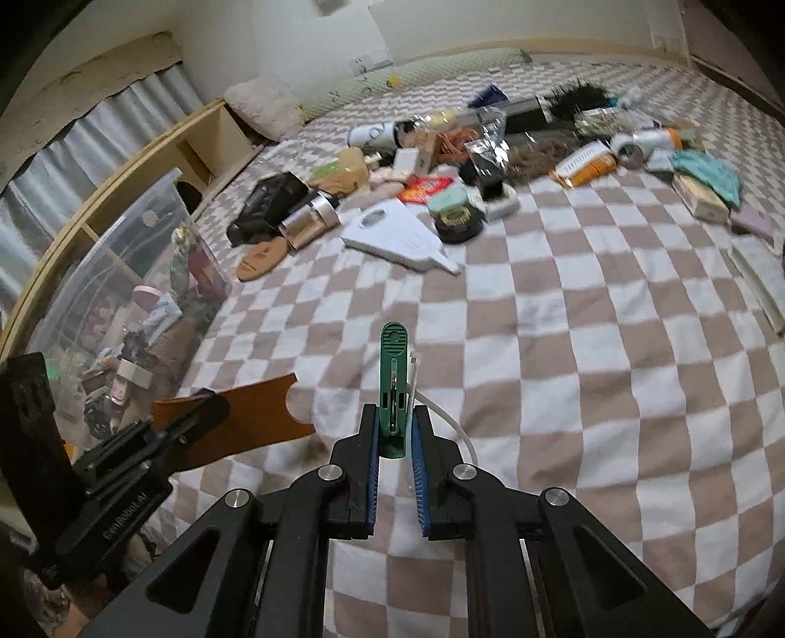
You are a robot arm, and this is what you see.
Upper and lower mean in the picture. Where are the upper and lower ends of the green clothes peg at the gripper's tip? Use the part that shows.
[394, 322] and [392, 458]
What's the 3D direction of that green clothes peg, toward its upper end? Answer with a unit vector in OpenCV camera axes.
x=0.02, y=-0.97, z=0.25
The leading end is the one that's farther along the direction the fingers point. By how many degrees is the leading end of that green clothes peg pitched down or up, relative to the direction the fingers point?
64 degrees up
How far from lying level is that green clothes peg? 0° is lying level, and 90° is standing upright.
24 degrees
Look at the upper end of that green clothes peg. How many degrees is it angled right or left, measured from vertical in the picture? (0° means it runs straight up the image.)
1 degree right
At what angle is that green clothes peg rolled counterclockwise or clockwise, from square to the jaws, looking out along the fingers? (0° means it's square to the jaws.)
1 degree clockwise
